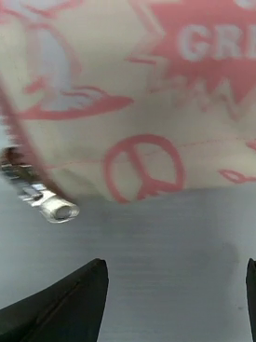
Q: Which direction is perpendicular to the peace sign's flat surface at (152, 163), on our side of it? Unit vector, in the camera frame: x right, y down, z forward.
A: (-0.03, 0.36, -0.93)
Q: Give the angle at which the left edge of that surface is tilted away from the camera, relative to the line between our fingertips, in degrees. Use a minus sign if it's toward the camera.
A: -8
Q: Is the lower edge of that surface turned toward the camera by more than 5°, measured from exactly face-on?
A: Nope
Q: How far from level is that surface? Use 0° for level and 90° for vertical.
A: 1°
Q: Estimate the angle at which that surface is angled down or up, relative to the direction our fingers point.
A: 21° up
